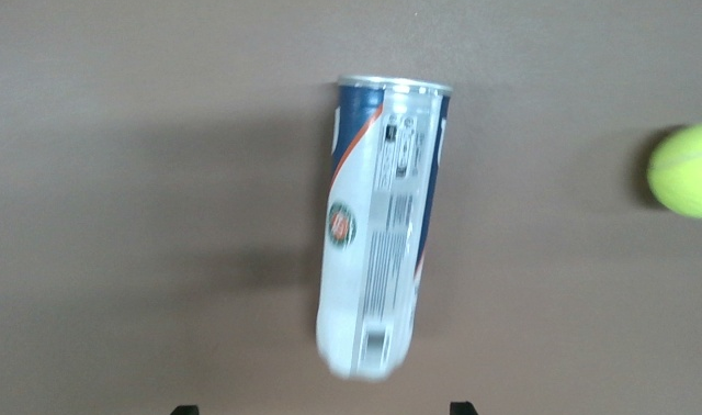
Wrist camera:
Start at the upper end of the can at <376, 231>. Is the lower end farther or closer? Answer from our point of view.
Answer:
farther
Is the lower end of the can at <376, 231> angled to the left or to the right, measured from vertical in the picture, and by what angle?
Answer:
to the left by 6 deg
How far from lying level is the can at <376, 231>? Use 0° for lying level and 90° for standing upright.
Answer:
2 deg
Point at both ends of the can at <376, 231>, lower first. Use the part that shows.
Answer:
<360, 380> and <392, 77>
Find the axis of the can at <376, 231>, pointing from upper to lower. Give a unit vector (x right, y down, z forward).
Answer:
(-0.08, 0.96, 0.28)
